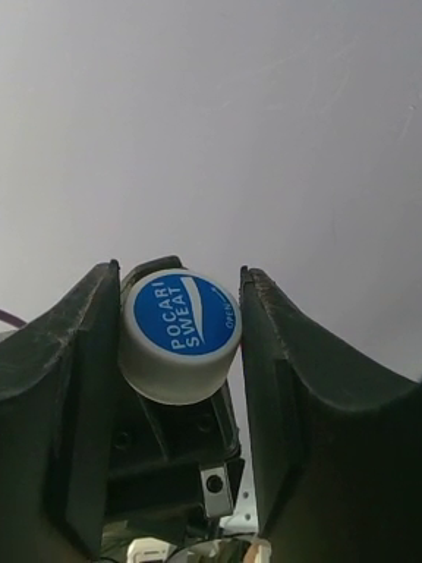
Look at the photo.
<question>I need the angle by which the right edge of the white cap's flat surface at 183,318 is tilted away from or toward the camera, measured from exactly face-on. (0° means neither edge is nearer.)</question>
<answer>Away from the camera by 7°.</answer>
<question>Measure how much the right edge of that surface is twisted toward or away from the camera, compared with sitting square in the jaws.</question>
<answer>Away from the camera by 6°.</answer>
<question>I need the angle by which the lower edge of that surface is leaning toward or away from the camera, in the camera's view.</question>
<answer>Toward the camera by 36°.</answer>
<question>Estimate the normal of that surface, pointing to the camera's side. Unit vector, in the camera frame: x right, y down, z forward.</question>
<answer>(0.14, -0.64, -0.76)</answer>
